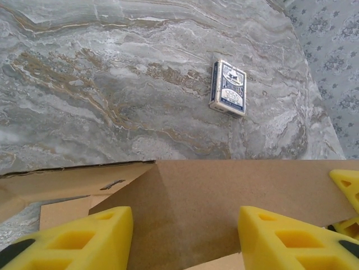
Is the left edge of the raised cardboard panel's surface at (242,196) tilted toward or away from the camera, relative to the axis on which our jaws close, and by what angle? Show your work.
Normal (right, down, forward): x=0.39, y=-0.68, z=-0.61
Line between the fingertips: x=1.00, y=0.00, z=-0.03
Result: toward by 24 degrees
